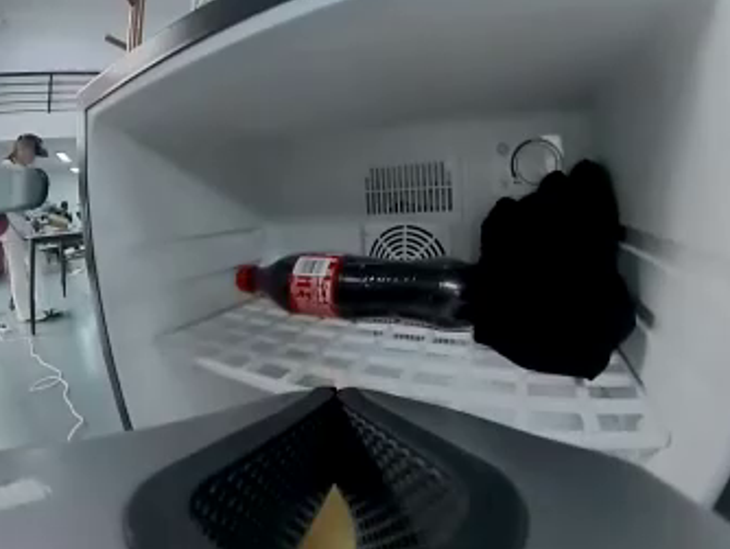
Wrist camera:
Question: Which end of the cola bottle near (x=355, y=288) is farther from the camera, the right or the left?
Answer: the left end

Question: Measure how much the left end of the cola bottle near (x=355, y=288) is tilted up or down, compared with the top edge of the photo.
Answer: 3° up

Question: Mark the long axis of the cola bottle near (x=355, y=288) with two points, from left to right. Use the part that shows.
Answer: (x=236, y=279) and (x=474, y=292)

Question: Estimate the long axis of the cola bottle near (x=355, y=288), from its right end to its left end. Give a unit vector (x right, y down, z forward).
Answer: (-0.95, -0.03, 0.32)

